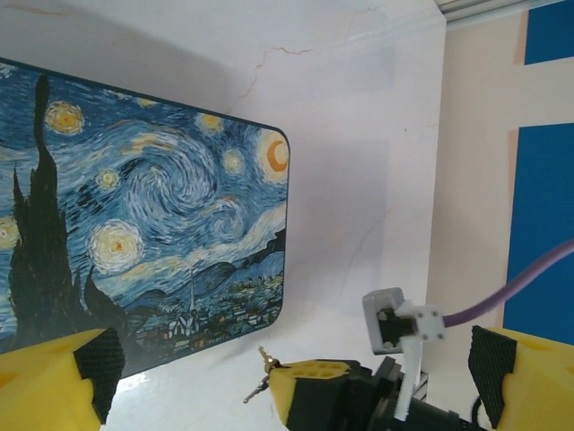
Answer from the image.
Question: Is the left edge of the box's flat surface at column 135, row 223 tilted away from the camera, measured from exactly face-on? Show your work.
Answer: Normal (right, down, forward): [0.75, 0.07, -0.65]
Result: no

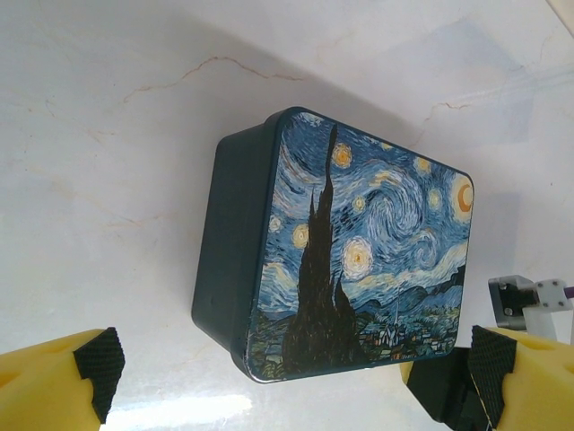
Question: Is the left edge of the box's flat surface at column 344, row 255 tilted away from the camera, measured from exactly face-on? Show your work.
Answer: Normal (right, down, forward): [0.56, 0.04, -0.83]
Result: no

